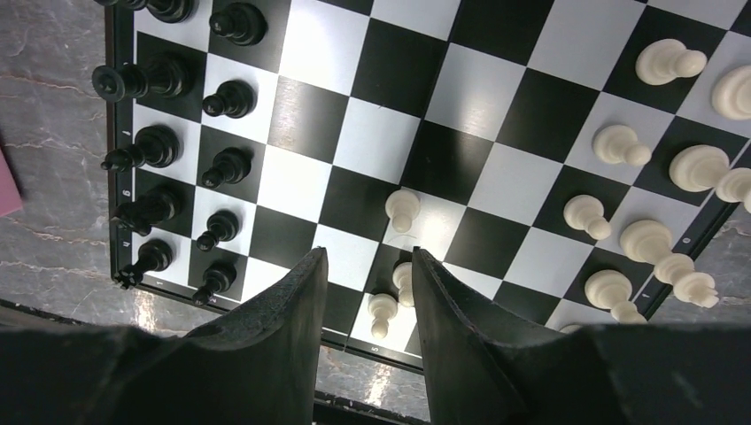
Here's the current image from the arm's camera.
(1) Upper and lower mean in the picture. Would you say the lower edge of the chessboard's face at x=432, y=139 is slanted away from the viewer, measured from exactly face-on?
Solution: Yes.
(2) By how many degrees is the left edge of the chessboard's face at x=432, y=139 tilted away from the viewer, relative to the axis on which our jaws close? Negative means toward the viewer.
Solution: 7
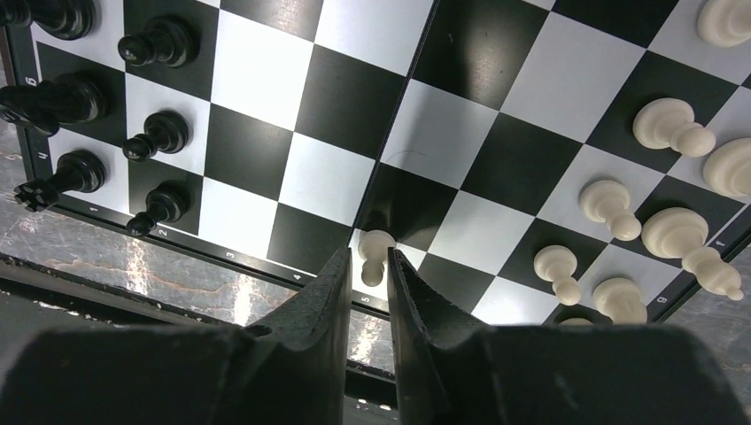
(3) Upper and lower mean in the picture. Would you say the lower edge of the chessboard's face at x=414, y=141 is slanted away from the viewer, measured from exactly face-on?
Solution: Yes.
